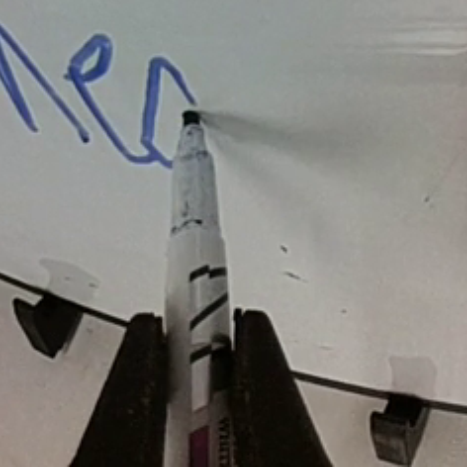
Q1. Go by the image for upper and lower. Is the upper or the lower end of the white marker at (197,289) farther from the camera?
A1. The upper end

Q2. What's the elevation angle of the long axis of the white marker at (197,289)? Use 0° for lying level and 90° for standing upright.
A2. 27 deg

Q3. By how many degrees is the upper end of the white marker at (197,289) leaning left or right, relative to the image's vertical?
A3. Left by 2 deg

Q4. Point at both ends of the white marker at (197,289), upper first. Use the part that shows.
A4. (192,111) and (202,466)

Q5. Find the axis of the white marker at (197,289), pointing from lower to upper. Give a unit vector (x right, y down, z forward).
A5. [-0.06, -0.66, 0.75]

